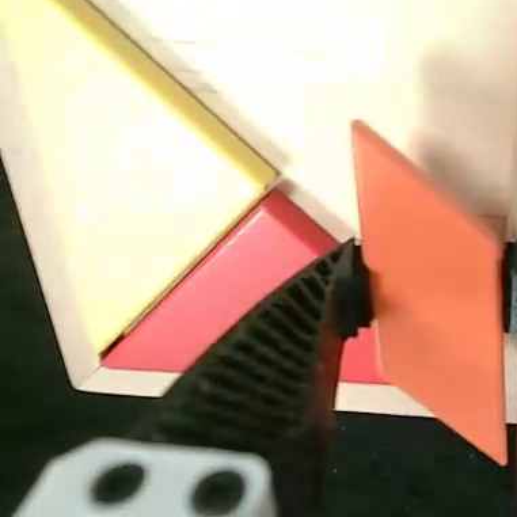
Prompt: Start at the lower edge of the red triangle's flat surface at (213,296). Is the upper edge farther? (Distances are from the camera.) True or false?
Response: False

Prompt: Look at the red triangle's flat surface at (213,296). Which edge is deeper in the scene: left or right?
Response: Left

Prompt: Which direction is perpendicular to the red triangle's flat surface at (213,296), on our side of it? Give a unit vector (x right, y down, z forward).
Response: x=-0.33, y=0.52, z=-0.79

